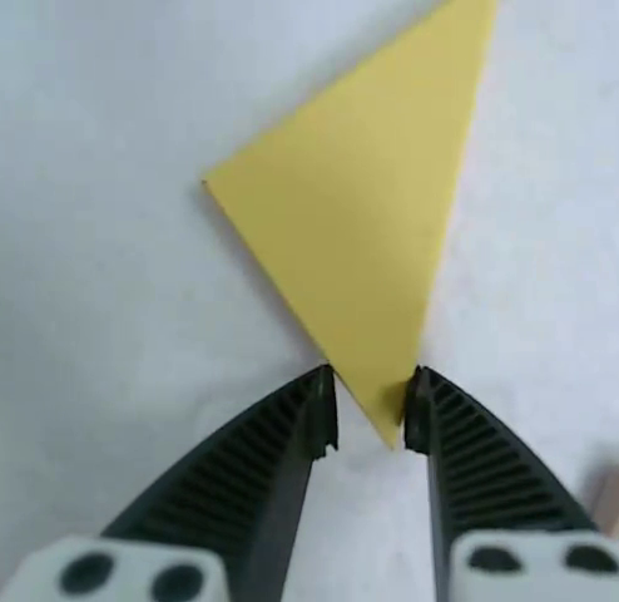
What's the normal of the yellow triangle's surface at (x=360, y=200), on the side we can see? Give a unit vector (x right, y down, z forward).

(-0.09, 0.25, -0.96)

